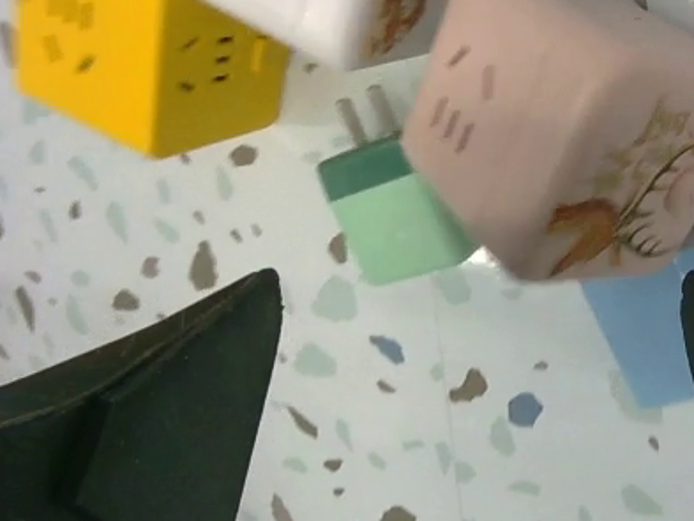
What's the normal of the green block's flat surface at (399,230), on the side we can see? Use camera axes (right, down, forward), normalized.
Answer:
x=-0.52, y=0.37, z=-0.77
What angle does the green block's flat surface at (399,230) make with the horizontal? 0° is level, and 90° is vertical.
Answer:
2°
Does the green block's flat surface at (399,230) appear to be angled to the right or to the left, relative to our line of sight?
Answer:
Left
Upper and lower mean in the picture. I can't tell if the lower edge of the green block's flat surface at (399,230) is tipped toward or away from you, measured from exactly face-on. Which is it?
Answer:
Away
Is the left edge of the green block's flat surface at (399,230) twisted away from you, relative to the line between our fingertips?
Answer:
Yes
